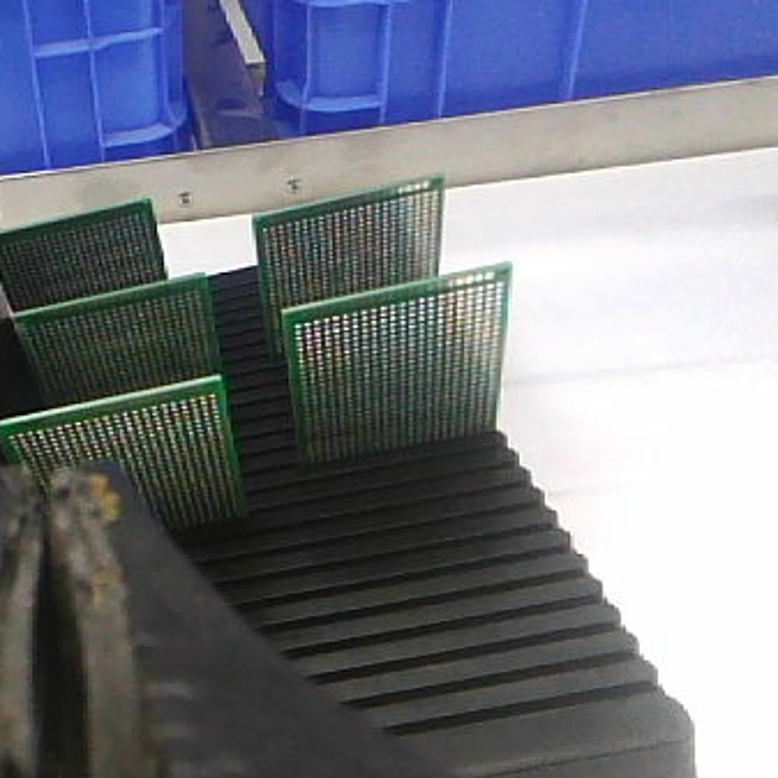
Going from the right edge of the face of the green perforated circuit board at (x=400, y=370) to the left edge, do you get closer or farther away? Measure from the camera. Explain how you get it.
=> Normal (right, down, forward): [0.35, 0.73, -0.59]
Result: closer
